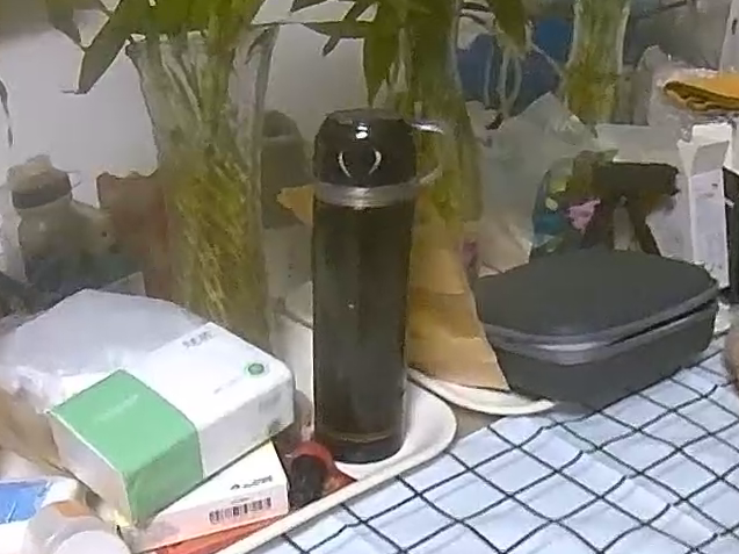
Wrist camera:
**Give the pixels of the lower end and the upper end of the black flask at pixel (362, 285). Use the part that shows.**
(353, 462) and (375, 109)

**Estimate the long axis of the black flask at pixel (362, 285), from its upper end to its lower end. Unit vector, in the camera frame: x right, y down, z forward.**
(-0.05, 0.93, 0.37)

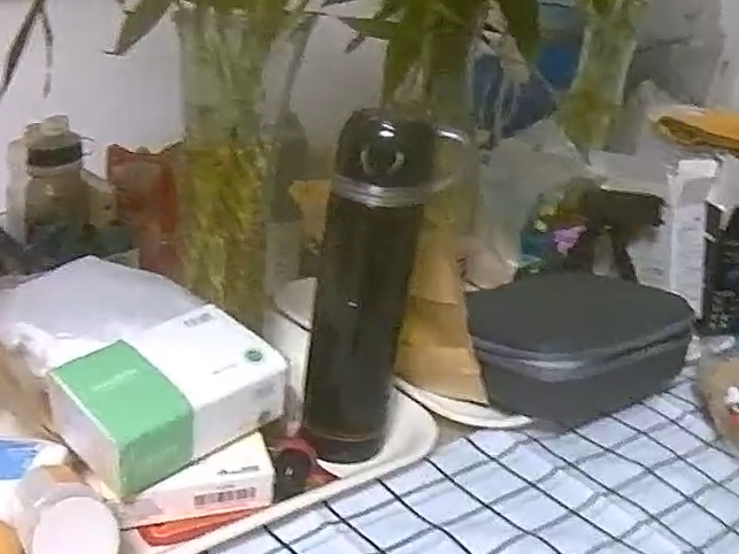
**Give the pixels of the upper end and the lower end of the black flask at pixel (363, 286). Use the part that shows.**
(395, 112) and (339, 463)

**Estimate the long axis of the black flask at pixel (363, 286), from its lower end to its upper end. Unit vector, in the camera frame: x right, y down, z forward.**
(0.14, -0.93, -0.35)

